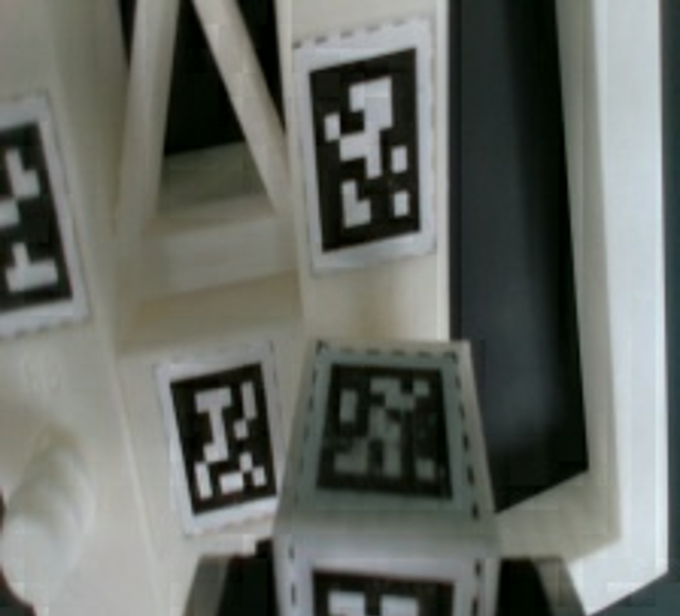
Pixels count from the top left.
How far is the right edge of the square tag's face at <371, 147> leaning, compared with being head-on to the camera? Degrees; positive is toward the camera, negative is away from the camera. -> -5
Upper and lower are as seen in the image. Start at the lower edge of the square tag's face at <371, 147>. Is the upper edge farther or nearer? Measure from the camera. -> Nearer
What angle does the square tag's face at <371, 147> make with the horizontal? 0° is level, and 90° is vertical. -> 2°
